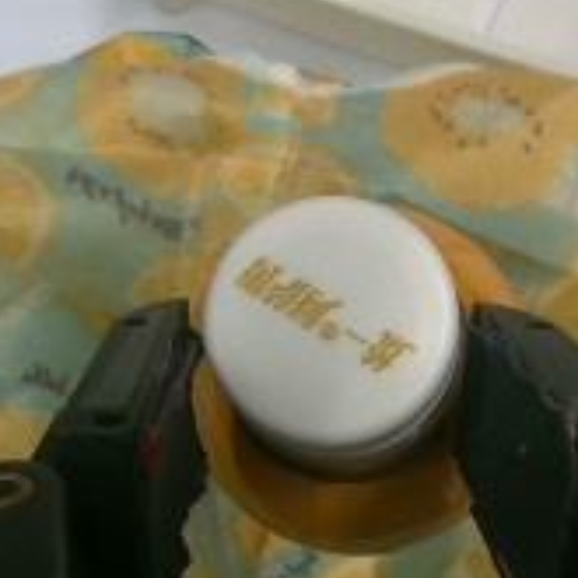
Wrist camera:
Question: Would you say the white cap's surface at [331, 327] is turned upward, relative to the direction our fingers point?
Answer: Yep.

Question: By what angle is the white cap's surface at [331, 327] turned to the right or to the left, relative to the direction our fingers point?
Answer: Left by 5 deg.

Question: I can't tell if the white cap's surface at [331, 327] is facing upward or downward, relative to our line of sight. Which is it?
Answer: Up.

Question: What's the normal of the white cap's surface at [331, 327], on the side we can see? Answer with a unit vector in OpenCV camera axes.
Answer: [-0.04, -0.19, -0.98]

